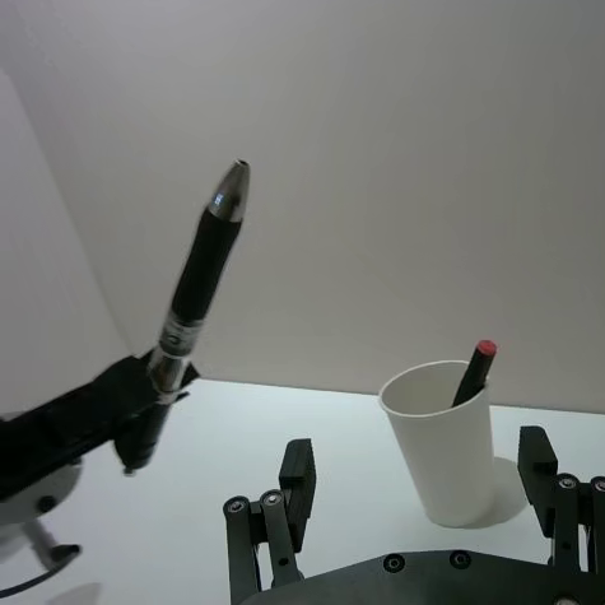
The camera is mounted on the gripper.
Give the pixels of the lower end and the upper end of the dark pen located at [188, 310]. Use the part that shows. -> [131, 473] and [241, 160]
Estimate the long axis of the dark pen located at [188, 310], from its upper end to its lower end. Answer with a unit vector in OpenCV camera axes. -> x=-0.36, y=0.72, z=0.59
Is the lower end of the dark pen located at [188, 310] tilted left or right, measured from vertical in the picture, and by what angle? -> Left by 19 degrees.
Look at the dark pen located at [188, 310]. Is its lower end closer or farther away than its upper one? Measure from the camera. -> Farther away.
